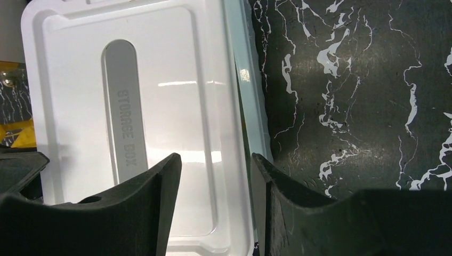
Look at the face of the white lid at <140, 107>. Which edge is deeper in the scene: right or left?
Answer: left
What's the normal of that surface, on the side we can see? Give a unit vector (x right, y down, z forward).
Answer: (-0.21, 0.05, -0.98)
